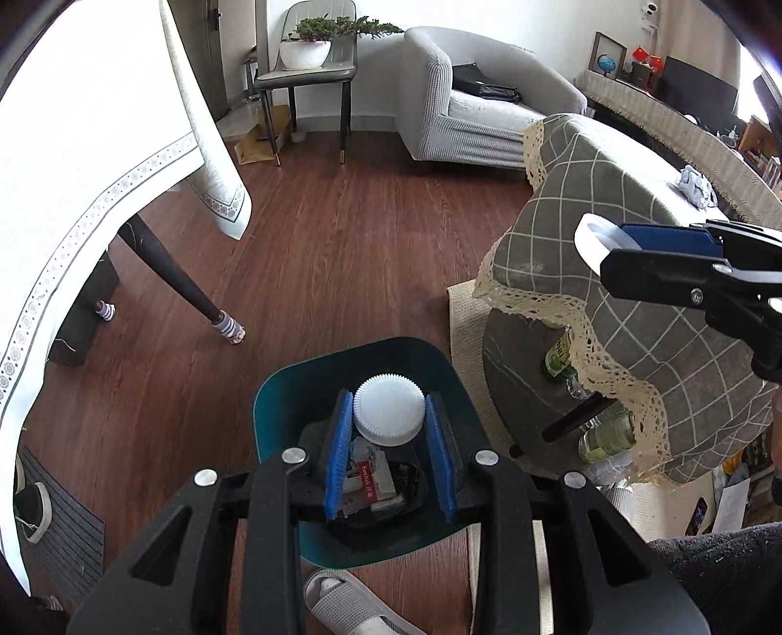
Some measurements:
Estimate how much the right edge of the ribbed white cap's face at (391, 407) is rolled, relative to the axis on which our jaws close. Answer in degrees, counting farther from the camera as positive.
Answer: 2
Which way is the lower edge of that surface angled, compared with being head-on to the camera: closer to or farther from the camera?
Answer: Closer to the camera
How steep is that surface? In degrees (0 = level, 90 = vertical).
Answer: 4 degrees
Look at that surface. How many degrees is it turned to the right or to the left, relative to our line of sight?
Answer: To the right by 4 degrees
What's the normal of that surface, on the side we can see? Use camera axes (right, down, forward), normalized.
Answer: [0.06, -0.64, -0.77]
